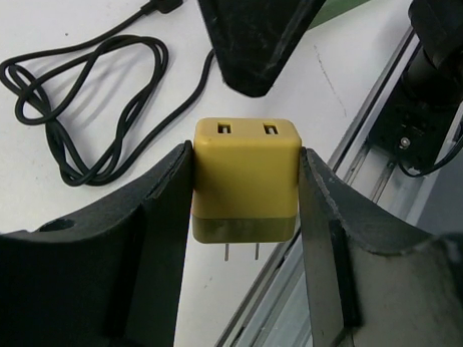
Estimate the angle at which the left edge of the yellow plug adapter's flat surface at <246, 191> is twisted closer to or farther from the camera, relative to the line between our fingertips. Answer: 5 deg closer
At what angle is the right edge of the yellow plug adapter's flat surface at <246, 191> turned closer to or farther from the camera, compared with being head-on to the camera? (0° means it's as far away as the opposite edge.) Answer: 3 deg farther
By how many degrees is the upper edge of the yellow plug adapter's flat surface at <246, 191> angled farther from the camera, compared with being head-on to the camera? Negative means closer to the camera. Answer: -32
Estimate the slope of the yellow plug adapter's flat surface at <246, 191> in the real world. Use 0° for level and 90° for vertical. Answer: 50 deg
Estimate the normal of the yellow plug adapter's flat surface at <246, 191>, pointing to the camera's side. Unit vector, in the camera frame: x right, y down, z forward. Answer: (0.01, 0.49, -0.87)
